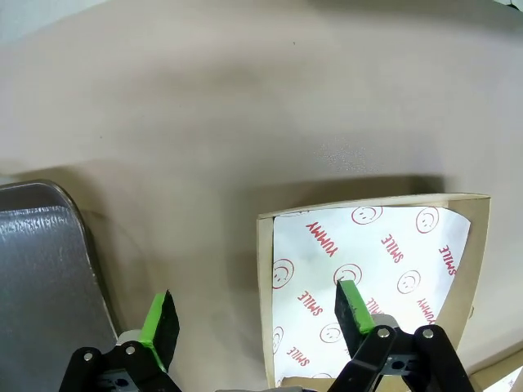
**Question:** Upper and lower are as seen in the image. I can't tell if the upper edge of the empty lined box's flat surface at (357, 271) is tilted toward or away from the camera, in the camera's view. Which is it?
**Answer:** toward

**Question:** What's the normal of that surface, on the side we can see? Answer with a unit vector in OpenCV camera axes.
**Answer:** (0.00, 0.22, -0.98)

